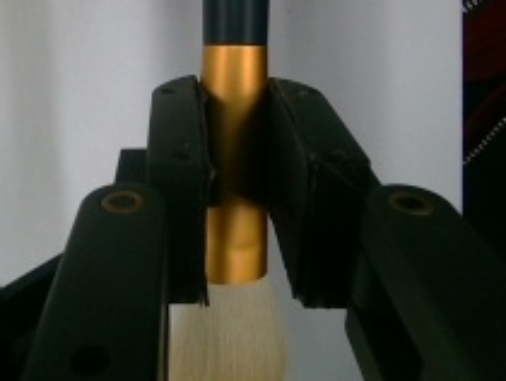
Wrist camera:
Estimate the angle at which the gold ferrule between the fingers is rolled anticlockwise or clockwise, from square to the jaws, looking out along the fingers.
2° anticlockwise
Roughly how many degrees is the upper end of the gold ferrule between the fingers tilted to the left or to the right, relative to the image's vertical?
1° to the left
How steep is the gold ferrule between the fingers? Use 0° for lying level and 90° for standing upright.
1°
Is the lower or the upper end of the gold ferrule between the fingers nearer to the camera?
the upper end
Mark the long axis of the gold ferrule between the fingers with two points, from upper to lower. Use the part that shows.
236,46 and 240,284
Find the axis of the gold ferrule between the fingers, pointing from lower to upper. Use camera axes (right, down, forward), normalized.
(0.00, -0.96, -0.26)
